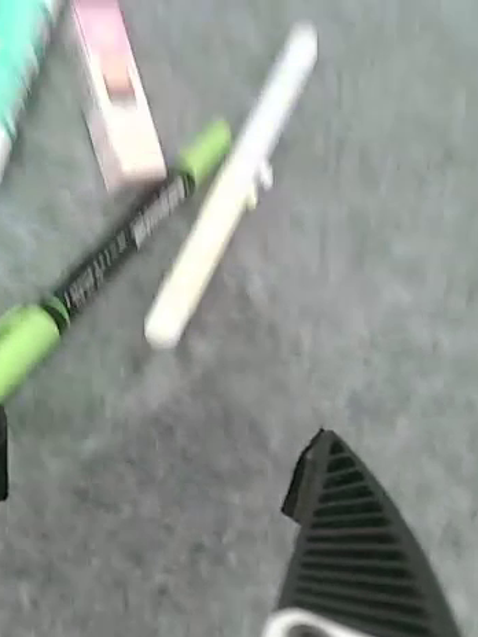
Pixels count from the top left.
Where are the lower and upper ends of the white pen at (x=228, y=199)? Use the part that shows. (x=155, y=349) and (x=313, y=24)
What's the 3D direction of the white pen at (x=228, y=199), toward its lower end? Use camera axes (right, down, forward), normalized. x=-0.34, y=0.81, z=-0.49
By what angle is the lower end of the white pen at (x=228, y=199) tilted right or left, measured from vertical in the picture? 26 degrees left
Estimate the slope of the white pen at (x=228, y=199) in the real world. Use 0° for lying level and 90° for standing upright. 0 degrees
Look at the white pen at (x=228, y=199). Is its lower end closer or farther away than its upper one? closer
